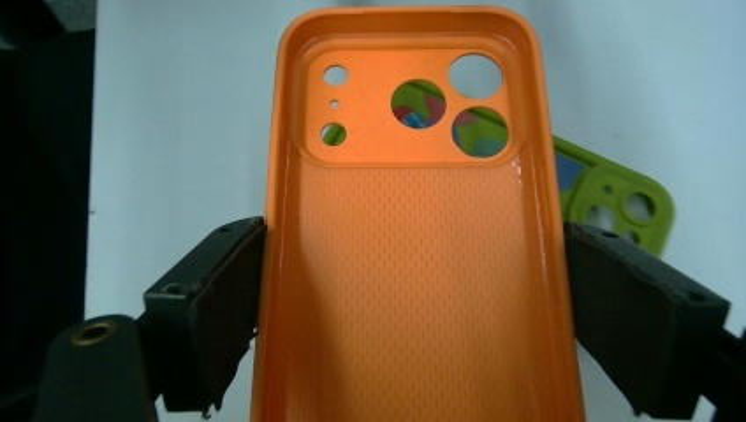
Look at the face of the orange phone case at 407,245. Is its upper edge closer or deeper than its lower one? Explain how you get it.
Normal (right, down, forward): x=-0.02, y=-0.27, z=-0.96
Result: deeper

